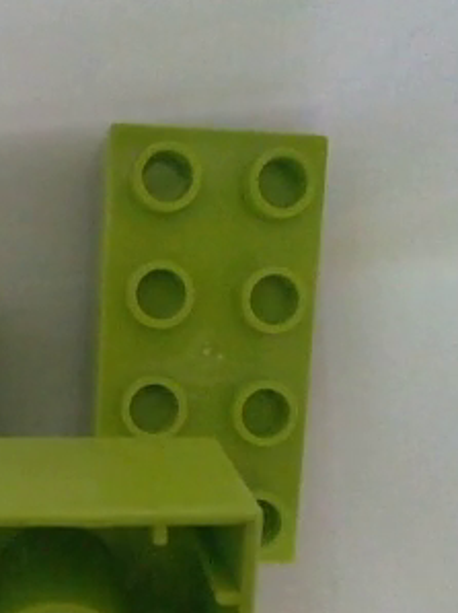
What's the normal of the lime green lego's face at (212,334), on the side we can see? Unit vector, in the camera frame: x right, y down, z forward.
x=0.25, y=0.00, z=-0.97
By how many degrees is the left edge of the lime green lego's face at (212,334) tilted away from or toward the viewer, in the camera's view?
toward the viewer by 13°
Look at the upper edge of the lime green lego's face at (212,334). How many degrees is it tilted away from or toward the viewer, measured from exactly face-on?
toward the viewer by 2°
